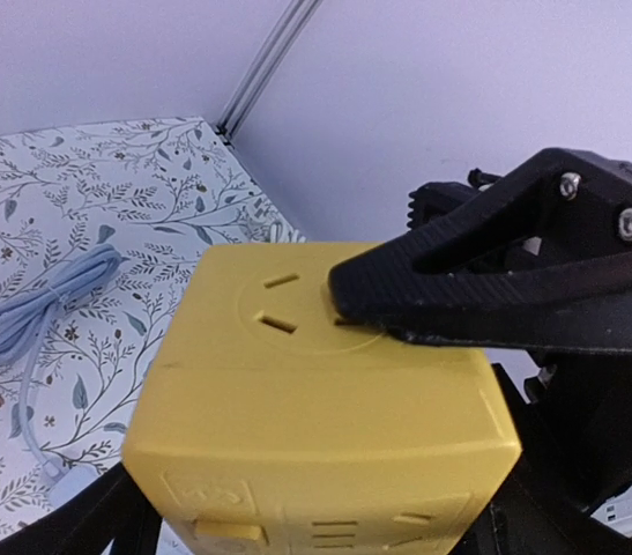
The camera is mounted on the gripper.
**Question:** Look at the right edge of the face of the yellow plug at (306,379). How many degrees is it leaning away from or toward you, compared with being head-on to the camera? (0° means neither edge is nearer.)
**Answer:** toward by 3°

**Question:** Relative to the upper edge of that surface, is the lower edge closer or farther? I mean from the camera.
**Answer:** closer

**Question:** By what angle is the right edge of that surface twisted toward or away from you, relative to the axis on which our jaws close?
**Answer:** toward by 1°

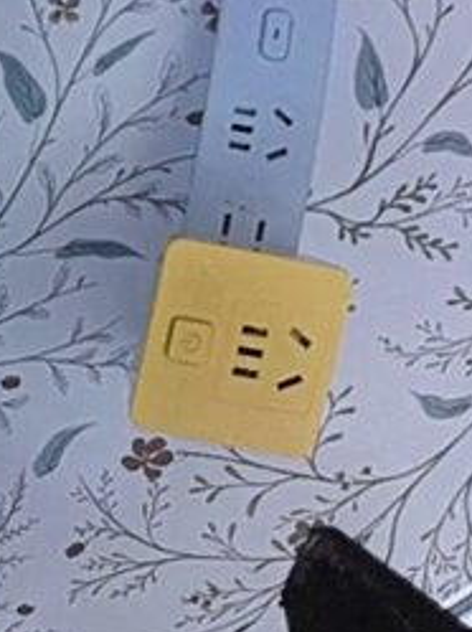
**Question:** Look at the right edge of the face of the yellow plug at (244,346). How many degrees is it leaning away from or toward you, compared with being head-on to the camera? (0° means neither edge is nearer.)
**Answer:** away by 8°

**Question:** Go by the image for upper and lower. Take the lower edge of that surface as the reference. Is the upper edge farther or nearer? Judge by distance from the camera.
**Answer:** nearer

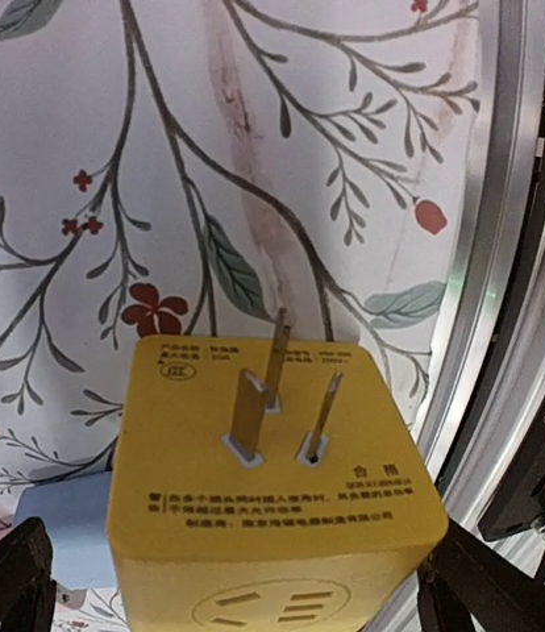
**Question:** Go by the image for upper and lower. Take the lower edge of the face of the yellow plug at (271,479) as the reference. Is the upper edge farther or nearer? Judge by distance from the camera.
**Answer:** farther

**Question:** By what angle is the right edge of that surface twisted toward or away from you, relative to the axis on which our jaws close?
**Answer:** away by 6°

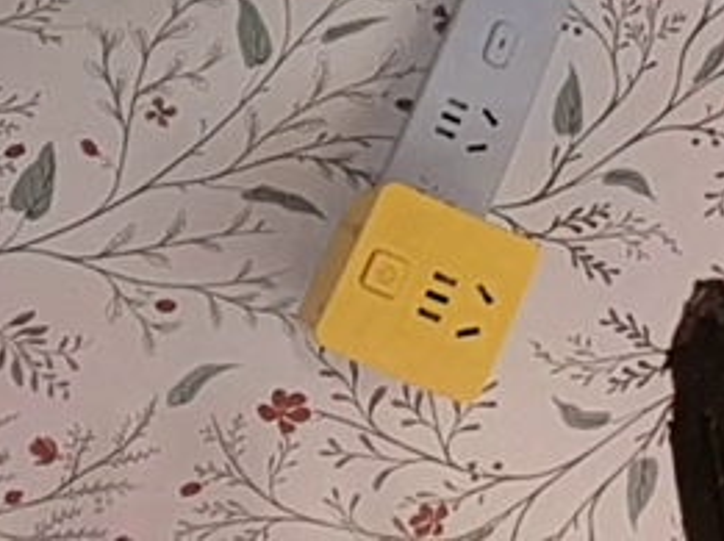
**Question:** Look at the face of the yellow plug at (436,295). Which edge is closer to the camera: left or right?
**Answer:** left

